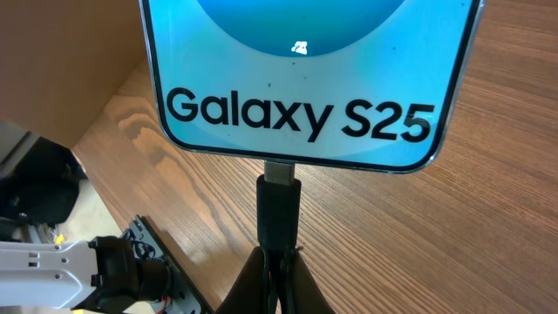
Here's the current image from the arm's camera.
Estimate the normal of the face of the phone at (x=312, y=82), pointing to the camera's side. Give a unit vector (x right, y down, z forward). x=-0.16, y=0.36, z=-0.92
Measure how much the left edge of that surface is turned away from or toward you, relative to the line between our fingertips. away from me by 10 degrees
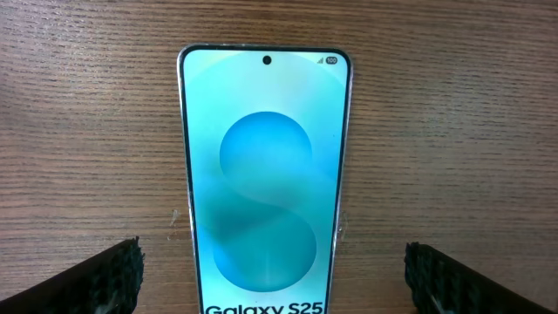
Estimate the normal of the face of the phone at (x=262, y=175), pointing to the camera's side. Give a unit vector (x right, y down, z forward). x=0.07, y=0.31, z=-0.95
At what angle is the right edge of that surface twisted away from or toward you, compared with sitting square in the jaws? away from me by 4 degrees
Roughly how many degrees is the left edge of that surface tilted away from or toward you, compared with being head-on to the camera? toward me by 1 degree
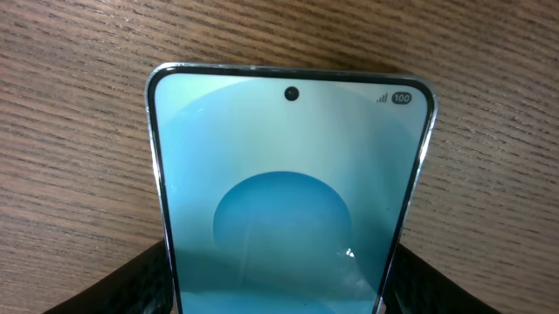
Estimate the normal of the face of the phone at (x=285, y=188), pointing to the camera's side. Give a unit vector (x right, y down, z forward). x=0.00, y=0.39, z=-0.92
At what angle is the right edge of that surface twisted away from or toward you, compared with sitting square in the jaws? 0 degrees
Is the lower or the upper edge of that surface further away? the lower edge
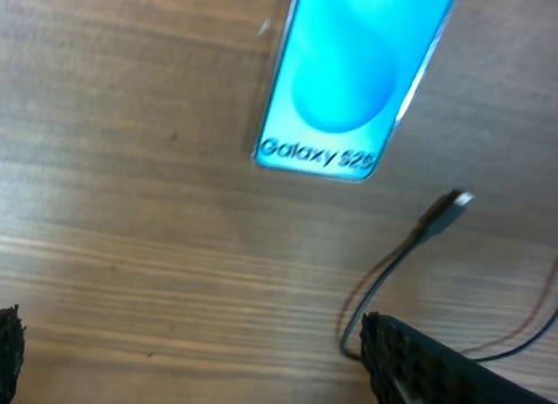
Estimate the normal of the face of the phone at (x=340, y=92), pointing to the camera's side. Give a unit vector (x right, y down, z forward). x=0.21, y=0.53, z=-0.82
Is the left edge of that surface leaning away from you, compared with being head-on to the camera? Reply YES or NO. NO
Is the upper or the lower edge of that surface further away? the lower edge
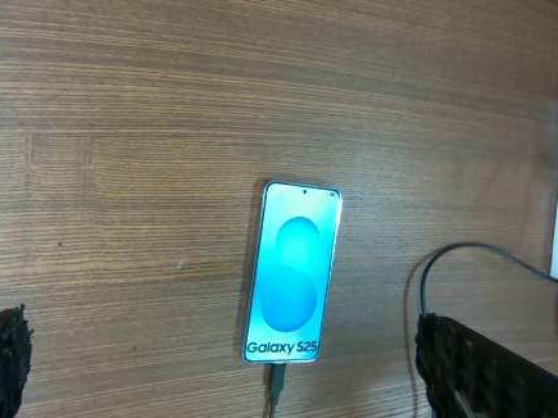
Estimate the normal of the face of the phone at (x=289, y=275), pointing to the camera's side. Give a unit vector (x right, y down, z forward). x=0.42, y=0.11, z=-0.90
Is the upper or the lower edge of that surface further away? the lower edge
